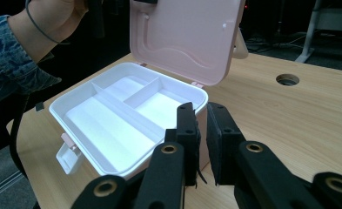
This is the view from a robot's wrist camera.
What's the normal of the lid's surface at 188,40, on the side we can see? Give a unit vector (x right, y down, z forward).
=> (-0.68, 0.29, -0.67)
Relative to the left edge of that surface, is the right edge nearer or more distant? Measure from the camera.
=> Nearer.
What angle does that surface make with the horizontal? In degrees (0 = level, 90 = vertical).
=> 69°.
